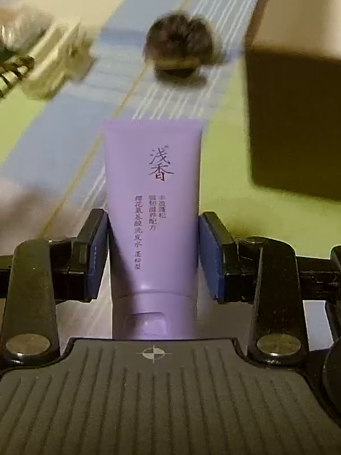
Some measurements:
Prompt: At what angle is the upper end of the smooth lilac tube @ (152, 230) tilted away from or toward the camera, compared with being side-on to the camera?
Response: 3° away from the camera.

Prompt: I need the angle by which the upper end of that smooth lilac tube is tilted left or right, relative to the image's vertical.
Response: 2° left.

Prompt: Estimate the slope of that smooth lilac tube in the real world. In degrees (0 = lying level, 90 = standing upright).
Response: 24°.

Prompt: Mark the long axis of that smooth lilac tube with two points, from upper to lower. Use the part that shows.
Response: (148, 119) and (157, 339)

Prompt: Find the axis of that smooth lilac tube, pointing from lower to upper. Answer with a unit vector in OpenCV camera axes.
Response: [-0.05, -1.00, 0.06]

